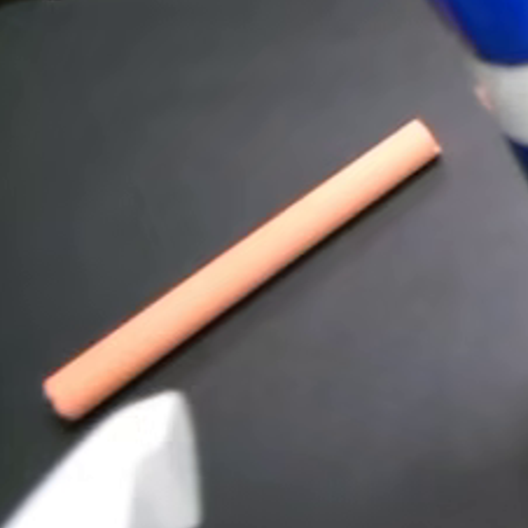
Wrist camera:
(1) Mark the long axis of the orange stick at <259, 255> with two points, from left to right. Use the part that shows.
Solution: <53, 407> and <430, 132>
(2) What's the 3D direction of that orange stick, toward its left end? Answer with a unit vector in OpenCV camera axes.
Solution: [-0.78, 0.60, 0.16]
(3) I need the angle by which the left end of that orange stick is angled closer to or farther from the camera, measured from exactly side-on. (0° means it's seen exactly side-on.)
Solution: farther from the camera by 10 degrees
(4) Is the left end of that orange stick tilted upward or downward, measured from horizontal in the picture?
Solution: downward
